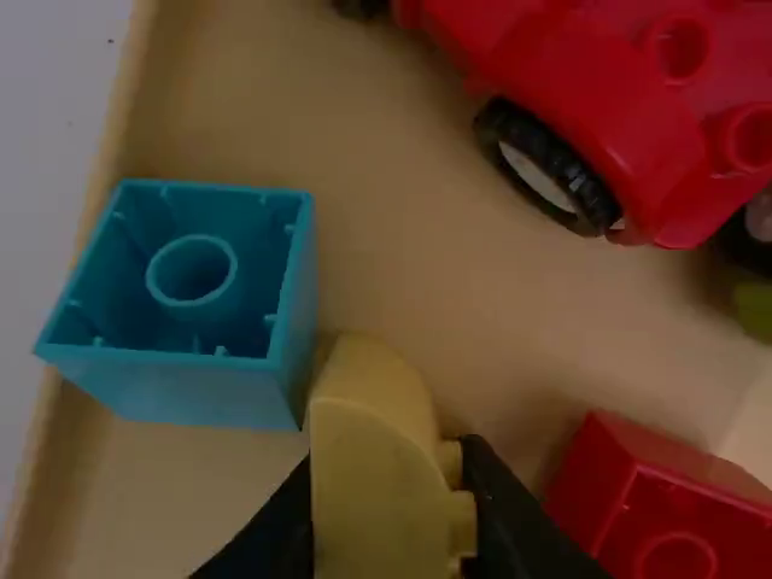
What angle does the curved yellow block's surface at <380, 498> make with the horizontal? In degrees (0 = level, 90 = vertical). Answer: 5°.
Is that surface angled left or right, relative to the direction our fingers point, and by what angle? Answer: 2° right.
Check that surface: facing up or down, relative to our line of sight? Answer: Down.
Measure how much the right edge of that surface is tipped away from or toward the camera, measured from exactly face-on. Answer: 0°.
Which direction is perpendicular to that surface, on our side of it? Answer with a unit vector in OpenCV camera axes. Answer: (0.00, 0.10, -0.99)
